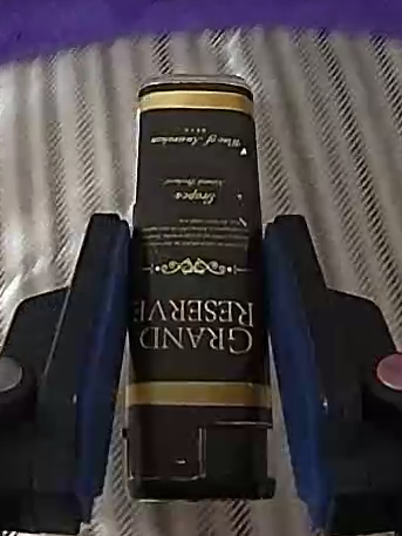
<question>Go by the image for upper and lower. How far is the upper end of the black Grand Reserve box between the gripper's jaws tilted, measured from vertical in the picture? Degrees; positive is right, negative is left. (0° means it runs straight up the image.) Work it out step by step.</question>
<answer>Ends: upper column 195, row 78; lower column 204, row 501
Result: -1</answer>
